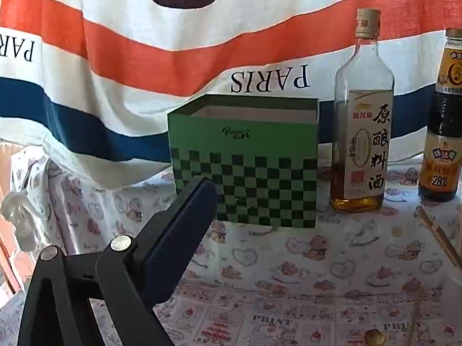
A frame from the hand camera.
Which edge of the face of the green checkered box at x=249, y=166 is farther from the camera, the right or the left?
the left edge

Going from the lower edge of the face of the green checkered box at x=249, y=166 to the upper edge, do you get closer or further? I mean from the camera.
closer

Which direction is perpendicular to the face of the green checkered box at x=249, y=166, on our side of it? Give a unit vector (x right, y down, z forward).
[-0.28, 0.43, -0.86]

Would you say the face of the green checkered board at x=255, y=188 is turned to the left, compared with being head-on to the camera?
yep

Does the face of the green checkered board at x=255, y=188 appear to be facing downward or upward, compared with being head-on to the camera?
downward

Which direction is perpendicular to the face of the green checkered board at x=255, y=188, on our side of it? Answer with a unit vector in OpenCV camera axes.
[-0.27, 0.44, -0.86]

